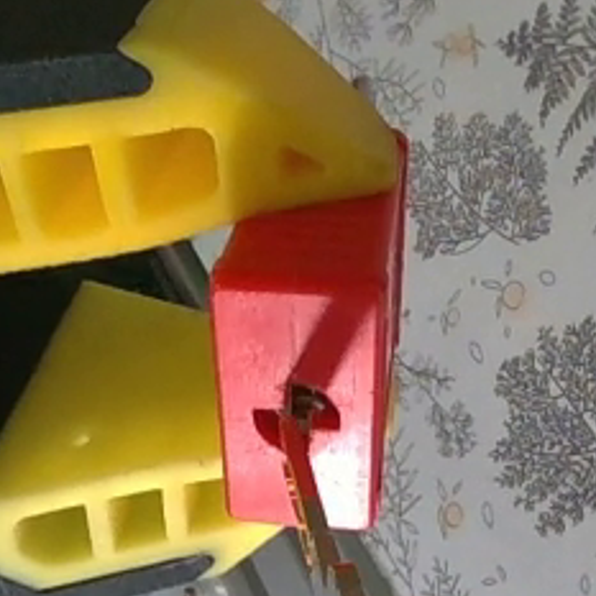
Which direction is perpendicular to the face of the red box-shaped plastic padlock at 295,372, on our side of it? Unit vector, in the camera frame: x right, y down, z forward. (-0.13, 0.54, -0.84)
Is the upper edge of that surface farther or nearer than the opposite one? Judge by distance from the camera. Nearer.
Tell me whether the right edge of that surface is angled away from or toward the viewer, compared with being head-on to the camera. Toward.
